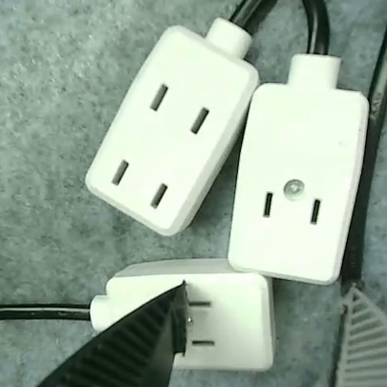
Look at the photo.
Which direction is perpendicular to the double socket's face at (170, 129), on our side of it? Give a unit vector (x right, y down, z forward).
x=-0.17, y=0.13, z=-0.98
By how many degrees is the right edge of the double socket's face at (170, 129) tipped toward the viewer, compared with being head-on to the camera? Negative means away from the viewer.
13
